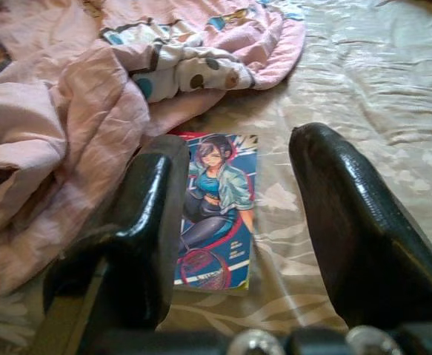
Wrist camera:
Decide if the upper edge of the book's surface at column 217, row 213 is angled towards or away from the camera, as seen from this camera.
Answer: Away from the camera
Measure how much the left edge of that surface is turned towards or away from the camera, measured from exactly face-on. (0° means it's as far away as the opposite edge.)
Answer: Away from the camera by 2 degrees
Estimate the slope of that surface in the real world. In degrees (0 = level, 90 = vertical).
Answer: 4 degrees
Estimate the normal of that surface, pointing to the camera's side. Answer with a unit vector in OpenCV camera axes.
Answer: x=-0.03, y=-0.63, z=-0.77
